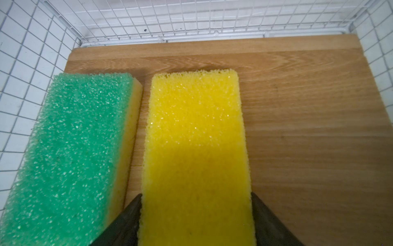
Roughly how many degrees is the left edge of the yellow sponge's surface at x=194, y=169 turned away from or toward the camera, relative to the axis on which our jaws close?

4° away from the camera

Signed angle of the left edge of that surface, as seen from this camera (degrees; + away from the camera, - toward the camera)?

4

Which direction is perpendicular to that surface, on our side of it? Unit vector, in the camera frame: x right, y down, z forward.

(-0.06, -0.27, -0.96)

